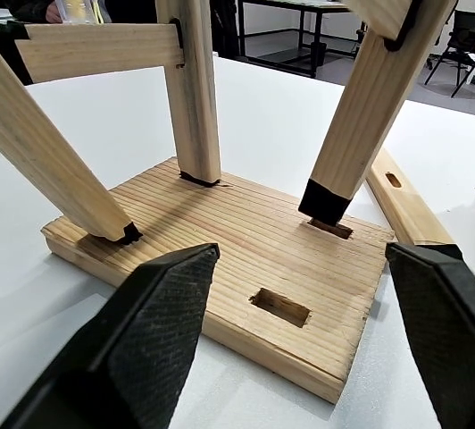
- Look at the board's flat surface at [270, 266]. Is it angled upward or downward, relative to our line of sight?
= upward
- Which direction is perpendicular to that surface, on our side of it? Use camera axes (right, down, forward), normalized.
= x=-0.03, y=-0.76, z=-0.65
